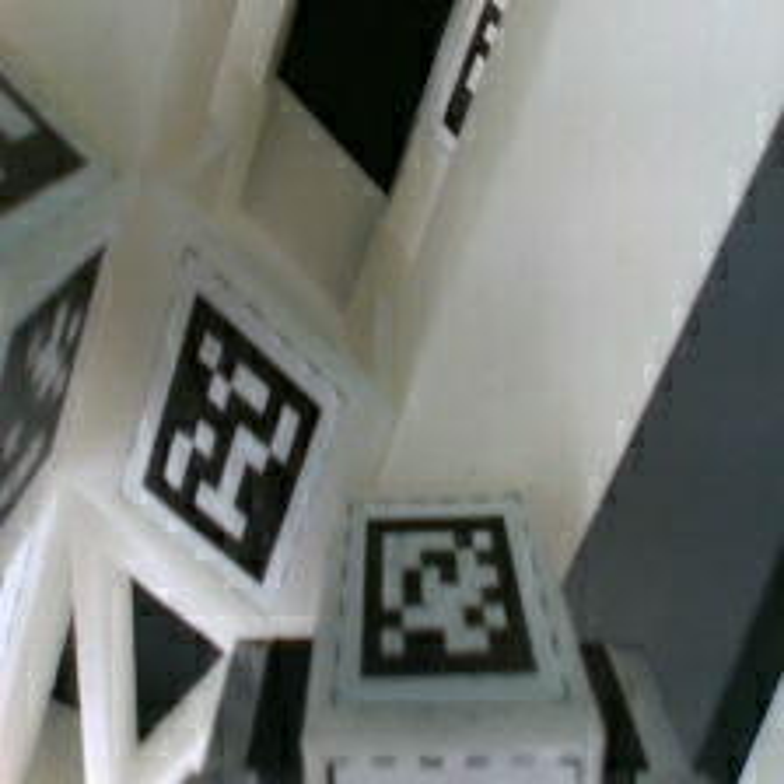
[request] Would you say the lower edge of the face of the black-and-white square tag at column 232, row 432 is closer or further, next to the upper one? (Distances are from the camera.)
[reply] further
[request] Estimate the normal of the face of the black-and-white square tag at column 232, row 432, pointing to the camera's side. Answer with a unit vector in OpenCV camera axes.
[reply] x=-0.01, y=0.34, z=-0.94
